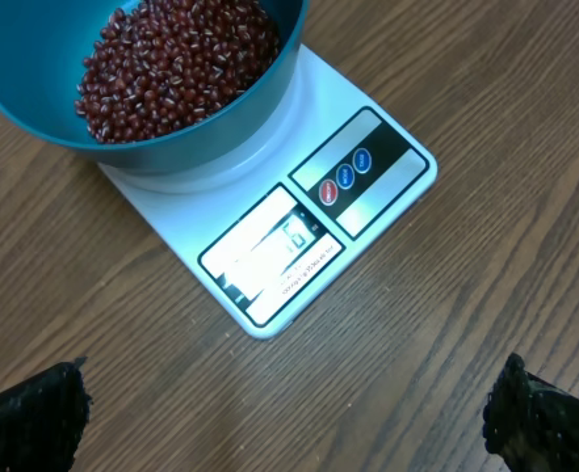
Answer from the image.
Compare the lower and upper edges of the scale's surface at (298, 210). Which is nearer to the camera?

The lower edge

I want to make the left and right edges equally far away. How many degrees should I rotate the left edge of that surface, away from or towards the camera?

Turn it 1 degree towards the camera

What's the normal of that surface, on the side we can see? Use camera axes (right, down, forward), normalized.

(-0.04, -0.22, -0.97)

